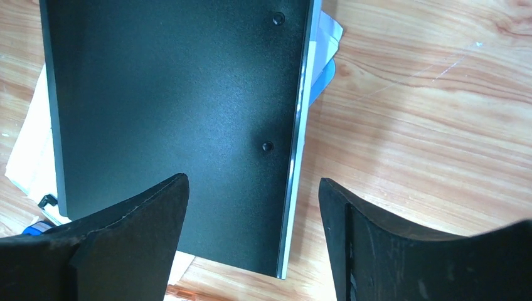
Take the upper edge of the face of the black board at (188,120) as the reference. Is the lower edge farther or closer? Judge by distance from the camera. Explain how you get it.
Normal (right, down, forward): (-0.27, 0.24, -0.93)
Result: Farther
